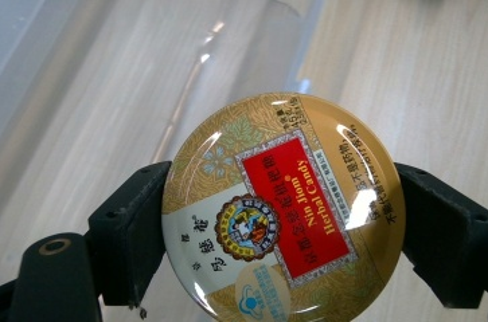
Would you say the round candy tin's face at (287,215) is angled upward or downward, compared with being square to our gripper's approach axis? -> Up.
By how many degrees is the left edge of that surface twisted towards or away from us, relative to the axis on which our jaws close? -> 0 degrees.
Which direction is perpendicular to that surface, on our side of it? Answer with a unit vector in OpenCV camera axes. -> [-0.03, -0.07, -1.00]
